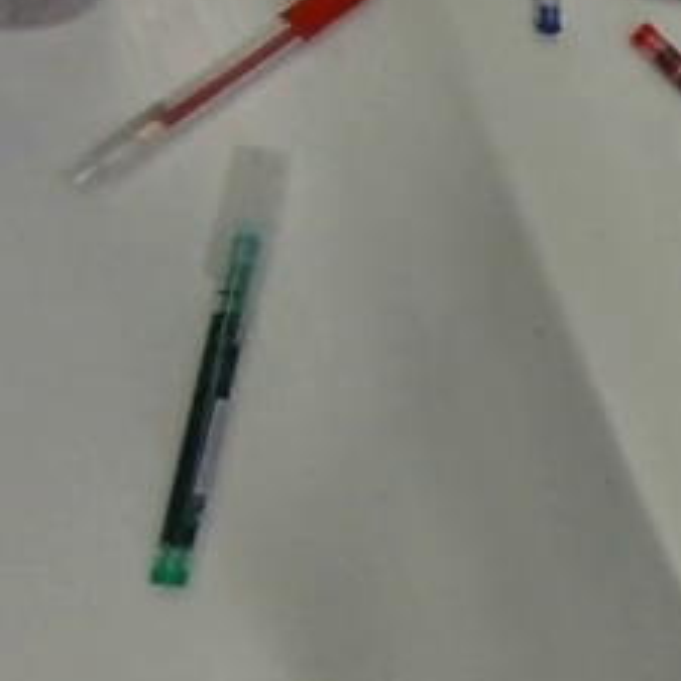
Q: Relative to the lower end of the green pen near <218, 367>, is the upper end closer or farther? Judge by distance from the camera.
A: Farther.
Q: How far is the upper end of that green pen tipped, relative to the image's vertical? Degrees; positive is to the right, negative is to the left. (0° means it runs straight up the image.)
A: 12
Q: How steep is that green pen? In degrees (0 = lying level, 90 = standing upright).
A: 2°.
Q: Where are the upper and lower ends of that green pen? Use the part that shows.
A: <266, 149> and <170, 588>
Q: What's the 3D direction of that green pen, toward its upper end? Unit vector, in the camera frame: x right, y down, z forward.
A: (0.19, -0.96, 0.22)
